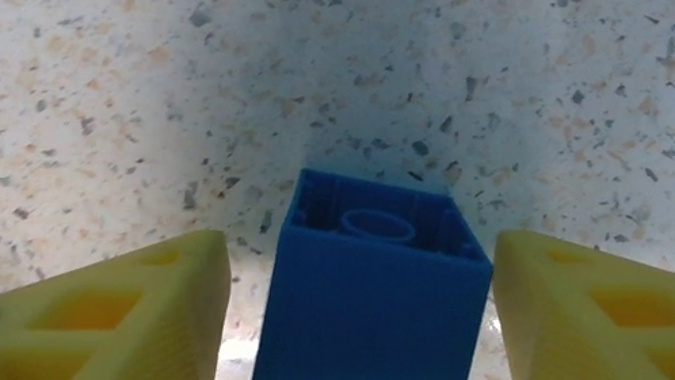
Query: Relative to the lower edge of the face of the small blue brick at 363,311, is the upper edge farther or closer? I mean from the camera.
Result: Closer.
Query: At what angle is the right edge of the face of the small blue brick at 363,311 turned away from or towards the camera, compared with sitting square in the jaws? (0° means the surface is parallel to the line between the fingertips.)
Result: 1 degree away.
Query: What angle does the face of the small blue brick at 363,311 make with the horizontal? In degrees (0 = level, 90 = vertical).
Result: 1 degree.
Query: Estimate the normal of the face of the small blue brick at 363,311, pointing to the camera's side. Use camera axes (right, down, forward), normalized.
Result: (-0.02, 0.30, -0.95)
